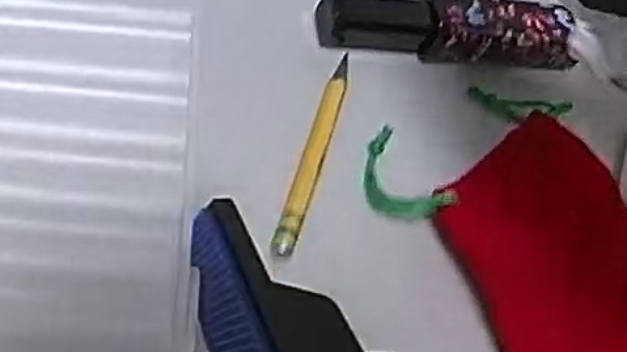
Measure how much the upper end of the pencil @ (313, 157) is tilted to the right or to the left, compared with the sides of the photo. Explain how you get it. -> Ends: upper (345, 55); lower (277, 258)
Result: To the right by 18 degrees
